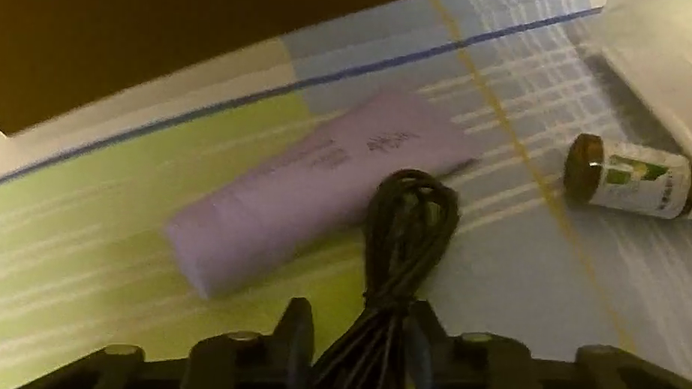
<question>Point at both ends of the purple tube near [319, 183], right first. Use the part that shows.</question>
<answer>[458, 95] and [180, 272]</answer>
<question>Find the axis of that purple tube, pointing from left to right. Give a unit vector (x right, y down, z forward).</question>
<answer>x=0.74, y=-0.49, z=0.46</answer>
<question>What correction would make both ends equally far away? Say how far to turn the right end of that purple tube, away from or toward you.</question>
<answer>Turn it 28° toward me</answer>
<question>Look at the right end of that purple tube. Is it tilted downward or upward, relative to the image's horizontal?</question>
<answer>Up</answer>
